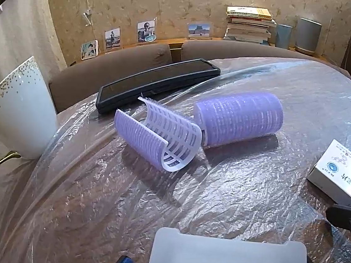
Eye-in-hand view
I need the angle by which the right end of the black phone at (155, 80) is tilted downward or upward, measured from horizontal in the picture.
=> 17 degrees upward
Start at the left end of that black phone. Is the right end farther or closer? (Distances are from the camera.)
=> farther
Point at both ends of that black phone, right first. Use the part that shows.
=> (219, 66) and (95, 104)
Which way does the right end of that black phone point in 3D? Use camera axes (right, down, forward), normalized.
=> (0.93, -0.32, 0.17)
